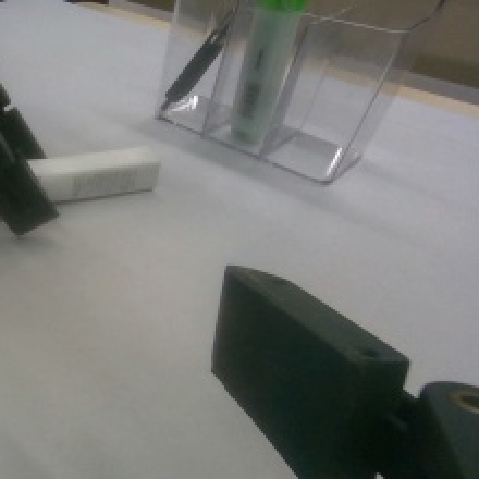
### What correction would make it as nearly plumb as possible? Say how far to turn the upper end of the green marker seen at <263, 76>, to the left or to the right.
turn it 3° right

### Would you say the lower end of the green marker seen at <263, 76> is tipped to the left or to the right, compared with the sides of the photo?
left

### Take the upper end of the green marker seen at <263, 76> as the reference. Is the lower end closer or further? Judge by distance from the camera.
further

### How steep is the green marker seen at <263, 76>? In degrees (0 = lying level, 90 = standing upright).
87°

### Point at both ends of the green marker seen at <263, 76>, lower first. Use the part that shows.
<244, 144> and <284, 0>

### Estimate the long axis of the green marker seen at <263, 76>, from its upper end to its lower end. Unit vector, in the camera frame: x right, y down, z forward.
[-0.22, 0.77, 0.59]

